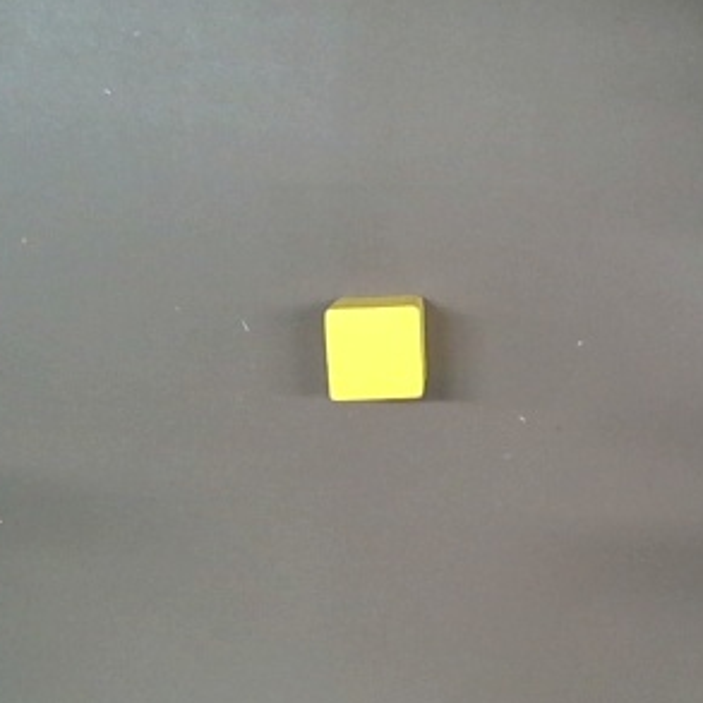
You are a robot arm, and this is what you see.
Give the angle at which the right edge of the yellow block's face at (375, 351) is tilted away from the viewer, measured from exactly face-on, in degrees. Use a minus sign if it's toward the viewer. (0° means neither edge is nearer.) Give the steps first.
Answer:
Normal (right, down, forward): (-0.11, 0.14, -0.98)
Result: -5
